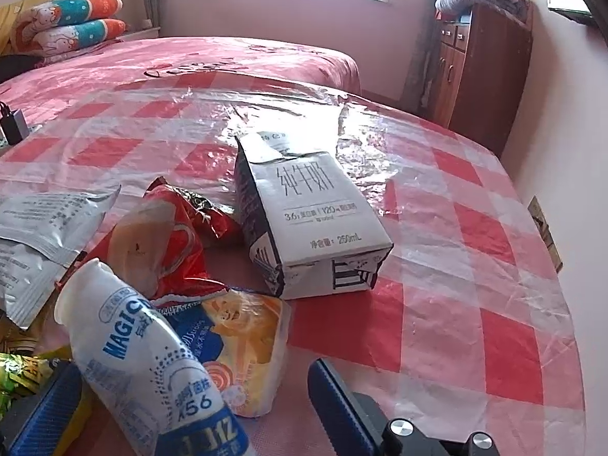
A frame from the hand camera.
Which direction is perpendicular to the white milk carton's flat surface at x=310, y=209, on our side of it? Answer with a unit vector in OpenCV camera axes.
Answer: x=0.03, y=-0.73, z=-0.68
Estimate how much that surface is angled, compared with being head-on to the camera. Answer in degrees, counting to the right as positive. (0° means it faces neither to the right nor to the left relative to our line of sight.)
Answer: 4
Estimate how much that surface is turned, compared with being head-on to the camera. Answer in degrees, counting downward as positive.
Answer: -50
